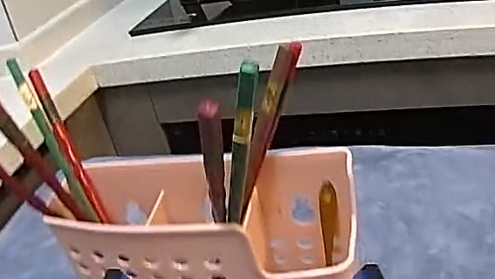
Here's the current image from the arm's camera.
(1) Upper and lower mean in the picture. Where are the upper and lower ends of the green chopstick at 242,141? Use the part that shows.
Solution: 250,59 and 233,223
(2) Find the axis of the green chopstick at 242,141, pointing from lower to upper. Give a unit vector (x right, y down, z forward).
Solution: [0.08, -0.69, -0.72]
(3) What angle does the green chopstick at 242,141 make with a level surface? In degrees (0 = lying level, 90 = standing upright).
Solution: 67°
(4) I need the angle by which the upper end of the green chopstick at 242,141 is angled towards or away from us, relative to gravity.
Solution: Towards us by 19°
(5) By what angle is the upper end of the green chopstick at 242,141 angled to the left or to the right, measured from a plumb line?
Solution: To the right by 14°
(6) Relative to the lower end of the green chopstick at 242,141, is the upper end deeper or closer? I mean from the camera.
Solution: Closer
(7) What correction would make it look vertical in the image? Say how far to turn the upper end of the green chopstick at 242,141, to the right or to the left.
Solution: Turn it to the left by 6°
